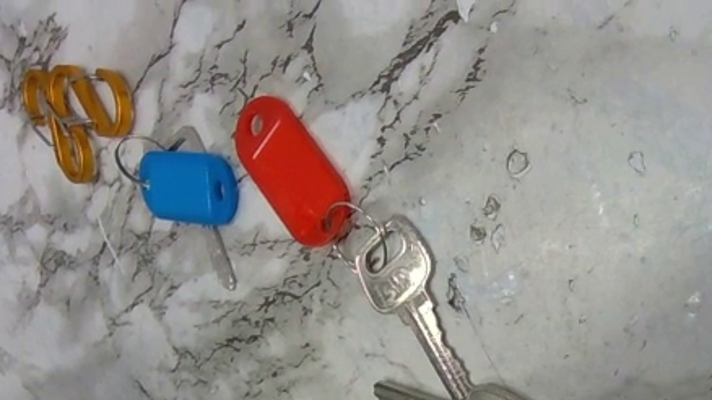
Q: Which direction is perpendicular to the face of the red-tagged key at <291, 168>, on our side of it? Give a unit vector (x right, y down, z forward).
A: x=-0.66, y=-0.13, z=-0.74
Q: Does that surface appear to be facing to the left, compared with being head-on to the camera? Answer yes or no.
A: yes
